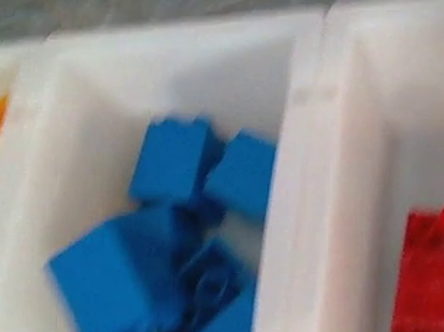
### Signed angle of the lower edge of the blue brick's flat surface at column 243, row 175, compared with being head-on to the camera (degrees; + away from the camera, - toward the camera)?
-27

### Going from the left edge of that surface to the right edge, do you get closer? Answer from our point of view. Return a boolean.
True

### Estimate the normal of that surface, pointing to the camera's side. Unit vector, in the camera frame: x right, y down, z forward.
x=-0.45, y=-0.42, z=-0.79

